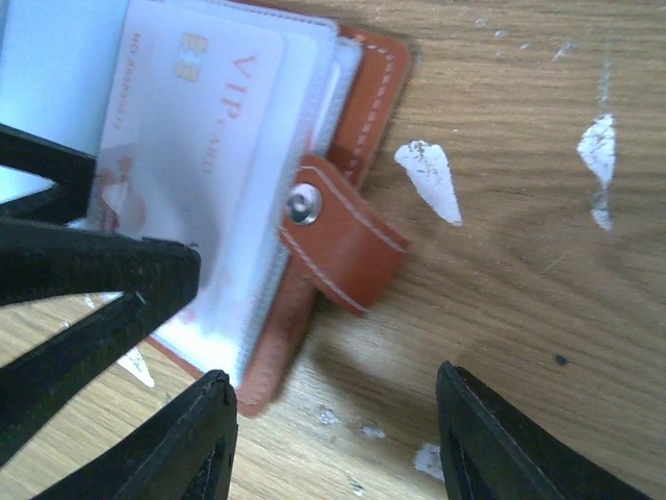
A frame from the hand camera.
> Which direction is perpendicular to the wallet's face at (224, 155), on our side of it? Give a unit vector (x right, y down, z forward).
[-0.41, 0.09, -0.91]
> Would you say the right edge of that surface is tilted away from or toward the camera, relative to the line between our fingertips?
toward
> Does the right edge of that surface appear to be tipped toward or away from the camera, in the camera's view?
toward
